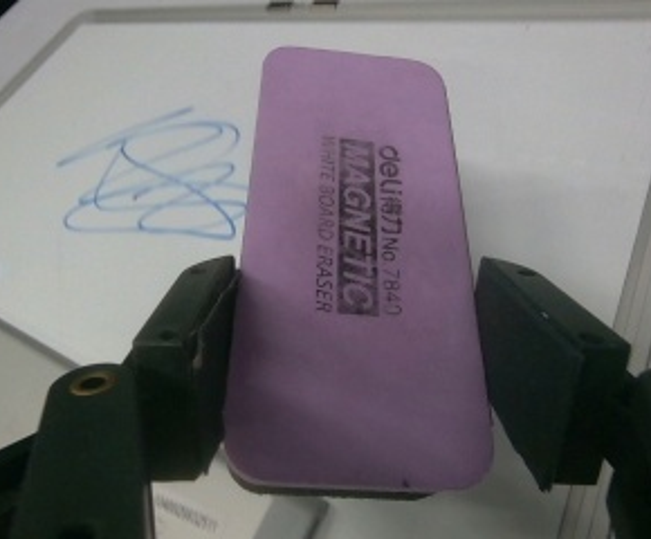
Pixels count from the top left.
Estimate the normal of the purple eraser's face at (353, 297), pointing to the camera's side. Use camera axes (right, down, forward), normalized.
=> x=0.08, y=-0.41, z=-0.91
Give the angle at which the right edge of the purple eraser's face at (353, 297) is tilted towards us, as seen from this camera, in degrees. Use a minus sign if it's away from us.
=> -8
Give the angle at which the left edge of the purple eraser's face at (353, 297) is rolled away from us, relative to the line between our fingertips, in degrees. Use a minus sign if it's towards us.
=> -2
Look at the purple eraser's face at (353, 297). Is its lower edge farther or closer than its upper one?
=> closer
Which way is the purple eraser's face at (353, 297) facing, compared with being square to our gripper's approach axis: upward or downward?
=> up
